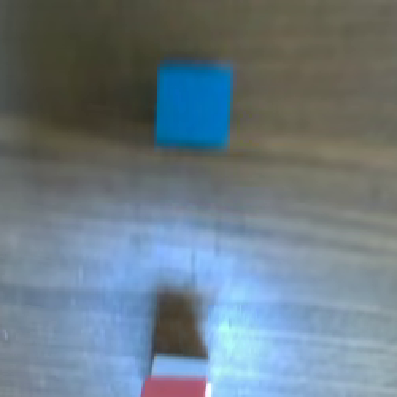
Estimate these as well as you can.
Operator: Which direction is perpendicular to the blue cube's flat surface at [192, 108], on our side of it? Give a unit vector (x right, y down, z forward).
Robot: x=0.05, y=0.00, z=-1.00
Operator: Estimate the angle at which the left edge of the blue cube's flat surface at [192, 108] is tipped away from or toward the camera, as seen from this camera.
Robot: 2 degrees toward the camera
